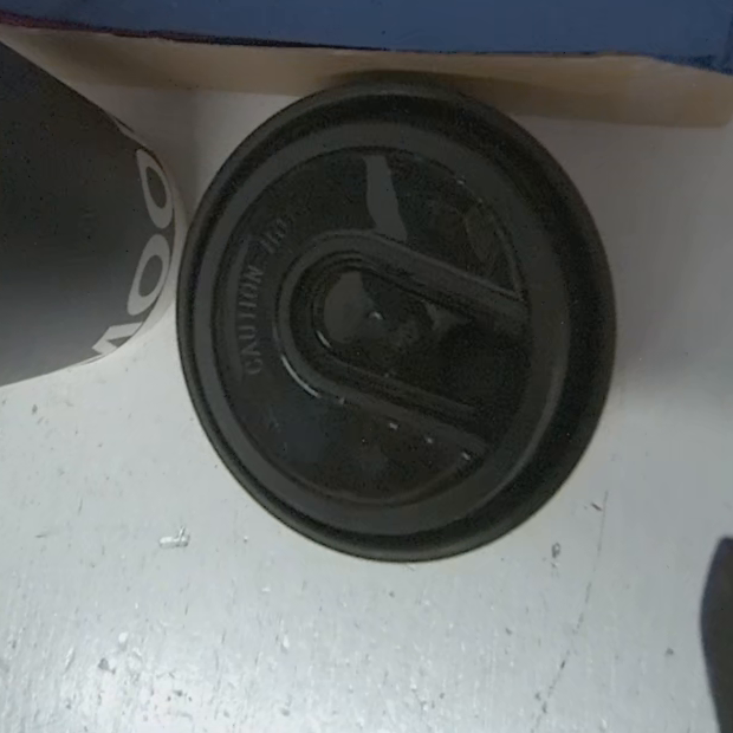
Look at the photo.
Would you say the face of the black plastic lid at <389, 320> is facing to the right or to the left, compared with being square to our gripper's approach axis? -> To the left
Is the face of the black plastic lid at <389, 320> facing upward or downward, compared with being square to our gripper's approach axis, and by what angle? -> Upward by 42 degrees
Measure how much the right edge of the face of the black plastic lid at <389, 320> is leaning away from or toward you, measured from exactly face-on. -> Toward me by 7 degrees
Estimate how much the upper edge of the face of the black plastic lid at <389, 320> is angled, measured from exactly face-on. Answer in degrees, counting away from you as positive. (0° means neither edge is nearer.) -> 3
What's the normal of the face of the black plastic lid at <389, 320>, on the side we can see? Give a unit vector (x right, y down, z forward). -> [-0.15, 0.00, -0.99]
